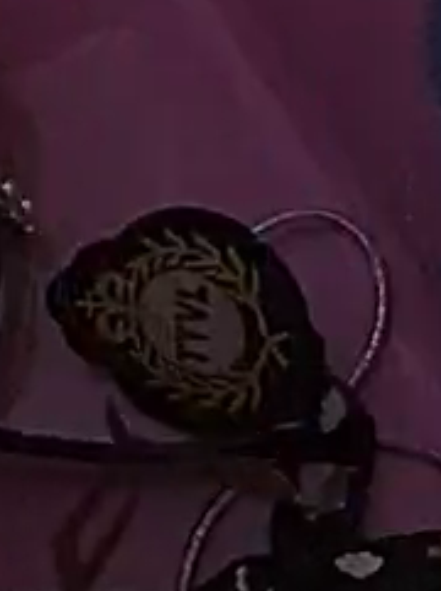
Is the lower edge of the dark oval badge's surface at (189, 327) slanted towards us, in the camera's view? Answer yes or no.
No.
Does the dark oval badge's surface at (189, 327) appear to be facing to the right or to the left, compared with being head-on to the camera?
Left.
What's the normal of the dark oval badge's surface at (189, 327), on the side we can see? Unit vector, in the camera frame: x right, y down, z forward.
x=-0.40, y=0.25, z=-0.88
